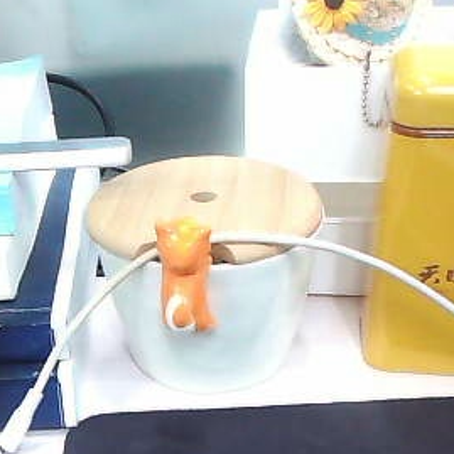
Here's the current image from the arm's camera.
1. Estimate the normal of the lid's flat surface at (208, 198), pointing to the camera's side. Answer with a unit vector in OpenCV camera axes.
x=0.00, y=-0.88, z=-0.48
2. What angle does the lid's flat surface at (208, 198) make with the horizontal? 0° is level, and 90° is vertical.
3 degrees
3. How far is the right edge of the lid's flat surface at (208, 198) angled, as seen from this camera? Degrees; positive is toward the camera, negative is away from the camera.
1
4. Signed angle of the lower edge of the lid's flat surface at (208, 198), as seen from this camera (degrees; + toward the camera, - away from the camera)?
63
